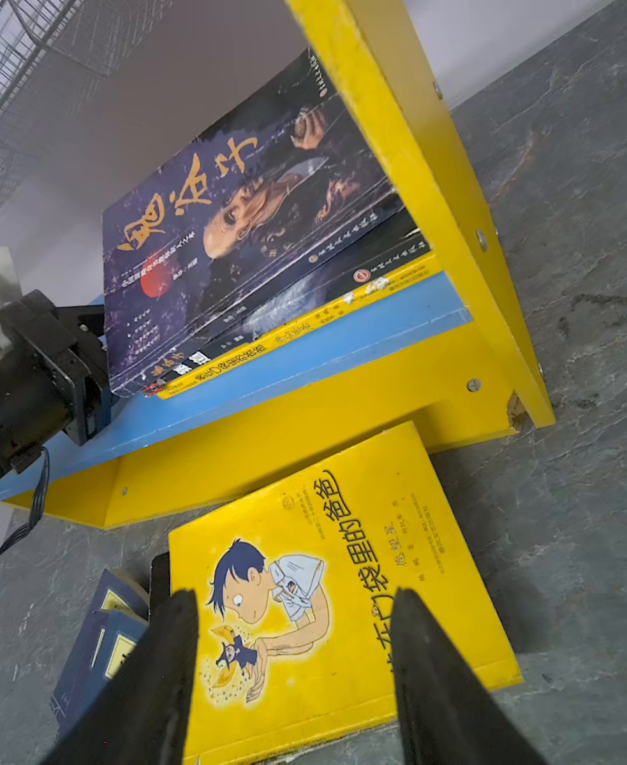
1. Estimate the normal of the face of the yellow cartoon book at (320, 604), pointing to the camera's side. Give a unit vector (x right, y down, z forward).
[-0.40, -0.44, -0.80]
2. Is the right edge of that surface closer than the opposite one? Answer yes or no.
yes
